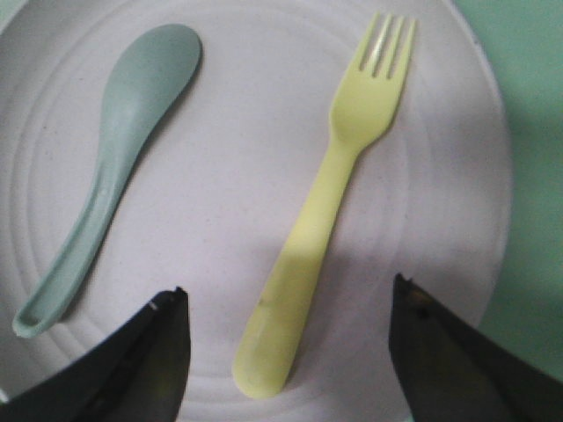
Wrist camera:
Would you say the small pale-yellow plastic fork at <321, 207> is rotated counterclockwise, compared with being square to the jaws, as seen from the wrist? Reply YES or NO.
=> NO
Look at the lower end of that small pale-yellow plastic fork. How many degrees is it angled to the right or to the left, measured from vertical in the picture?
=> 21° to the left
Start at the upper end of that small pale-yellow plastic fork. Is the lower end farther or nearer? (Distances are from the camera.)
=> Nearer
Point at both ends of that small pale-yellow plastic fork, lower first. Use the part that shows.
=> <249, 396> and <396, 15>
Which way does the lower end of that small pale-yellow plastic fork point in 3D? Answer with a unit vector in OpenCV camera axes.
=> [-0.37, 0.92, -0.10]
